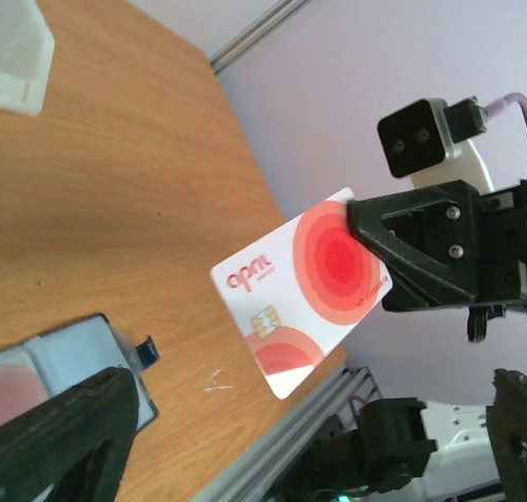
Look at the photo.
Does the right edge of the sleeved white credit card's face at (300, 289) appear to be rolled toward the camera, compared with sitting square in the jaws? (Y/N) N
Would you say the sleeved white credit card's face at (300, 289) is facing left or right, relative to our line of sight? Right
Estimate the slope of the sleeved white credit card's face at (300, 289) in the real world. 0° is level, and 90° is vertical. 28 degrees
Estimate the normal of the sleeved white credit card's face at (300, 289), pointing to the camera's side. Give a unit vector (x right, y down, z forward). (0.56, -0.19, -0.80)
